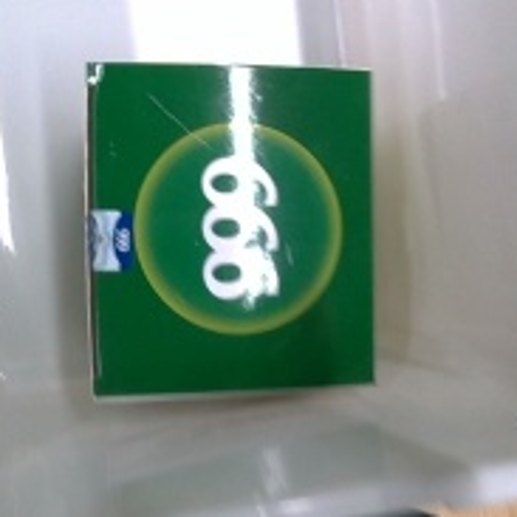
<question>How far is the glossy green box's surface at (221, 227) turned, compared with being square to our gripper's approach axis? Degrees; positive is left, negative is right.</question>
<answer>-6</answer>
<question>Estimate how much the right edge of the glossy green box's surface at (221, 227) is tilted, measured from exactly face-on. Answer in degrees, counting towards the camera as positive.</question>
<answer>-8</answer>
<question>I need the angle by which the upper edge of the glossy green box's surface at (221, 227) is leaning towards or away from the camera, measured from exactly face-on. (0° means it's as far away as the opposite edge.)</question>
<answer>0 degrees</answer>
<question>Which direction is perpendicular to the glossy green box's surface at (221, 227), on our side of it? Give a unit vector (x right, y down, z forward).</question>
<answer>(0.19, 0.05, -0.98)</answer>
